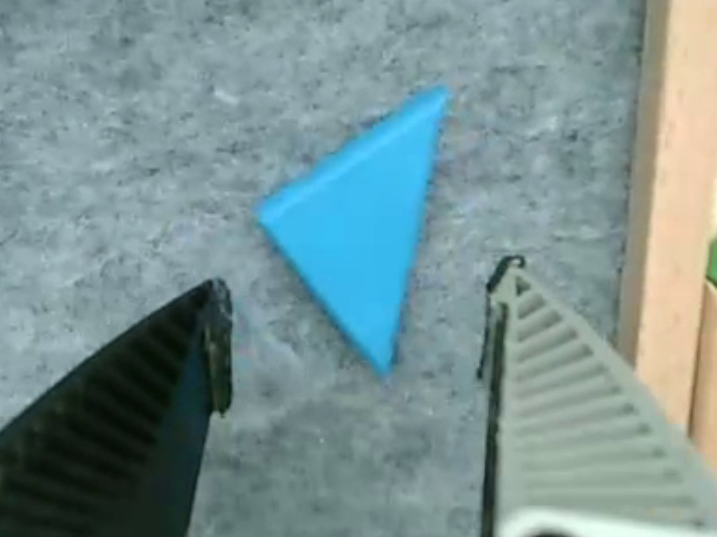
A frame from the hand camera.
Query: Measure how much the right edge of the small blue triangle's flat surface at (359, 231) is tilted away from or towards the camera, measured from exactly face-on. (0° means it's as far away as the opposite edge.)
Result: away by 4 degrees
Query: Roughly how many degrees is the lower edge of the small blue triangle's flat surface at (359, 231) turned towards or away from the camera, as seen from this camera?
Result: away by 18 degrees
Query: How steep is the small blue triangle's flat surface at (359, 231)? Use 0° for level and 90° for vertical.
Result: 2 degrees
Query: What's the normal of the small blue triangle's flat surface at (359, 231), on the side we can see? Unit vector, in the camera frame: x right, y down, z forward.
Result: x=0.07, y=0.35, z=-0.93
